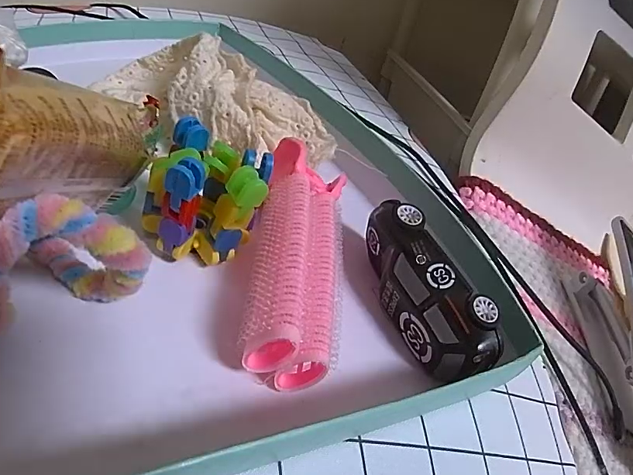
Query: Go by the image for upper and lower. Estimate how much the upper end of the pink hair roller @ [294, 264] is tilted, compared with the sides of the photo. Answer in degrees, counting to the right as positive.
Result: 3
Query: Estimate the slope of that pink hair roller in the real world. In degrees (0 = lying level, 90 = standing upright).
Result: 3 degrees
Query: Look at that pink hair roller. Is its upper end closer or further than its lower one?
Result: further
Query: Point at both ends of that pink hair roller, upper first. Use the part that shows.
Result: [296, 139] and [282, 390]
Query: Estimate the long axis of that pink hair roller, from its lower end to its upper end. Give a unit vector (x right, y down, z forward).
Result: x=0.03, y=-0.65, z=0.76
